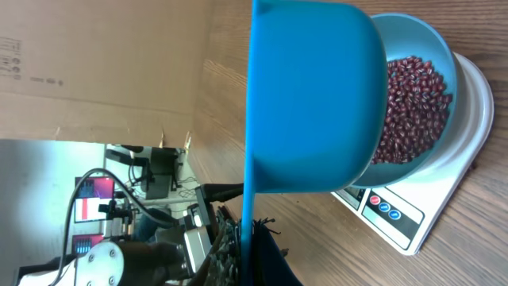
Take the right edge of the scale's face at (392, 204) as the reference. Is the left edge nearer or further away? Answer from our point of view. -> Further away
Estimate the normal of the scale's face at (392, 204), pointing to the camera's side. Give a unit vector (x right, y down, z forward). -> [-0.88, 0.04, -0.48]
